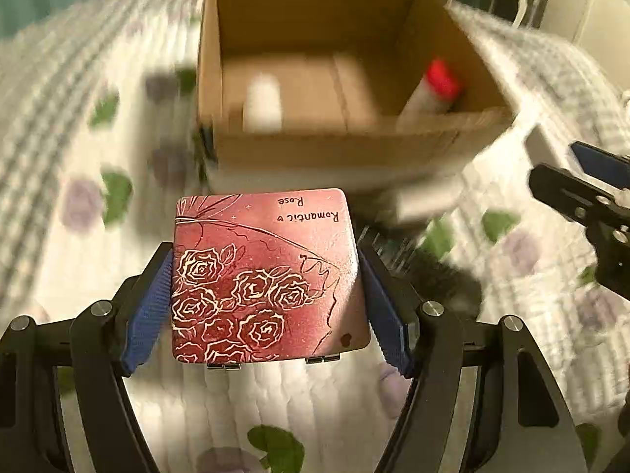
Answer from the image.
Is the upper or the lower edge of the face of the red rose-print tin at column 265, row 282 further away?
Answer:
Upper
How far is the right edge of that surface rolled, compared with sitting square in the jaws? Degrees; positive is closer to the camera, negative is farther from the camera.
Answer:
1
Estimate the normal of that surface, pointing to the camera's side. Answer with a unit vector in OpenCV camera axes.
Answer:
(0.14, -0.33, -0.93)
